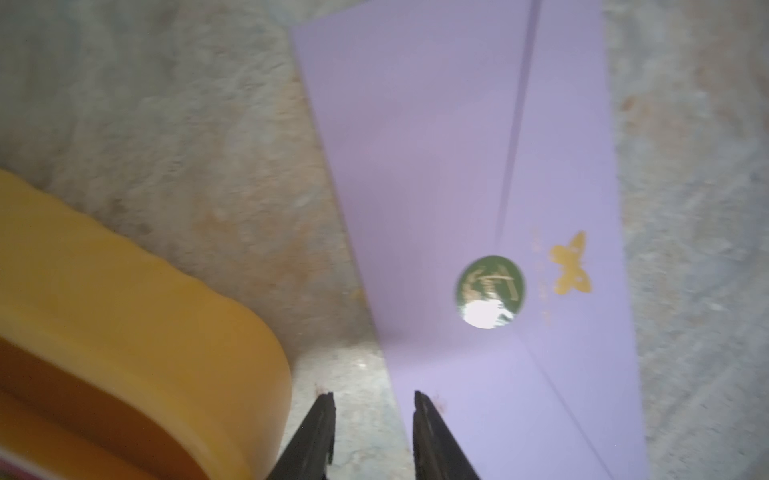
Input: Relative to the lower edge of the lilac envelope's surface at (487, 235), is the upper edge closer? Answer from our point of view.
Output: Yes
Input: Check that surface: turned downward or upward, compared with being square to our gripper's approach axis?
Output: Upward
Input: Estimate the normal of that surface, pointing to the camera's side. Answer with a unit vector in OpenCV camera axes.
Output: [0.03, 0.18, -0.98]
